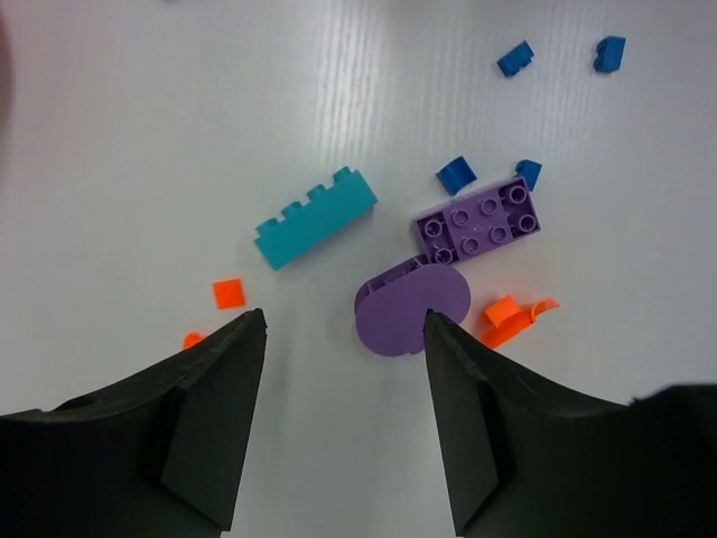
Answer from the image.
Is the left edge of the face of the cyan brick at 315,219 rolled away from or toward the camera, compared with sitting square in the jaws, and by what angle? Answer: 2° toward the camera
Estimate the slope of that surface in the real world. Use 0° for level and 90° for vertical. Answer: 0°
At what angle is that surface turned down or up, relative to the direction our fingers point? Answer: 39° up
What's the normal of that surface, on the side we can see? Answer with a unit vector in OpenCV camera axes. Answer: [0.03, 0.19, -0.98]
